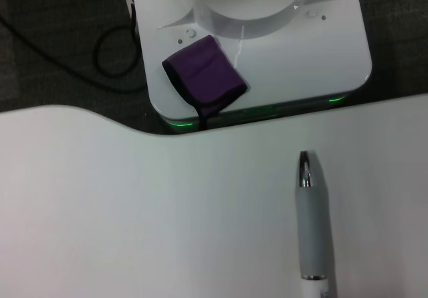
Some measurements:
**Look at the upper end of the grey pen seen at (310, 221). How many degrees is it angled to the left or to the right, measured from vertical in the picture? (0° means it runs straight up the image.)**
5° left

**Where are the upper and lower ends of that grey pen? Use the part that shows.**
(304, 151) and (317, 297)

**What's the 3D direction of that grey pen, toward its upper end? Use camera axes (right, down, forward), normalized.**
[-0.03, -0.98, 0.18]

